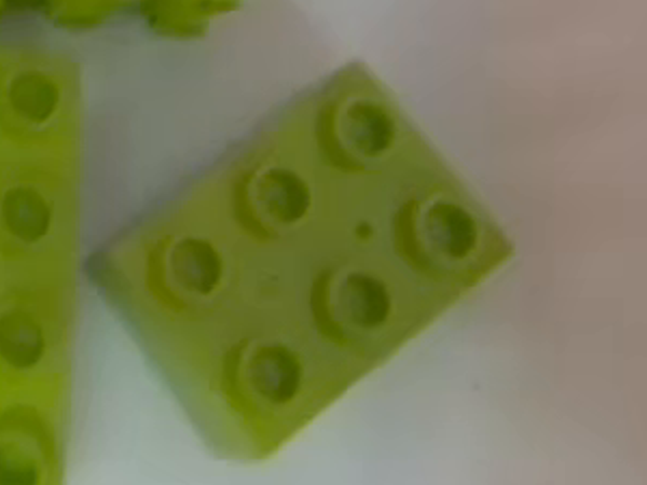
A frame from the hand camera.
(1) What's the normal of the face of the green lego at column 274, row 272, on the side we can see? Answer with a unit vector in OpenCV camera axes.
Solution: (0.35, -0.07, -0.94)
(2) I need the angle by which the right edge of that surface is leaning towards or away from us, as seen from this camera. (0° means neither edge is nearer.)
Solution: Away by 19°.
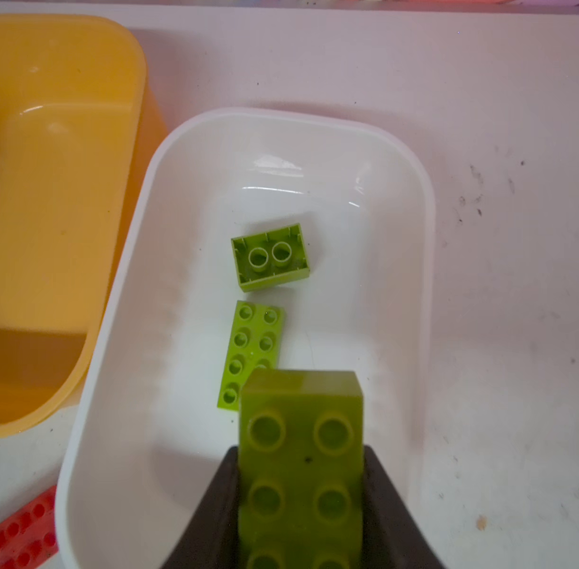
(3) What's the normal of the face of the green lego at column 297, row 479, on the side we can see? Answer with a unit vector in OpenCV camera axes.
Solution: (-0.03, -0.07, -1.00)
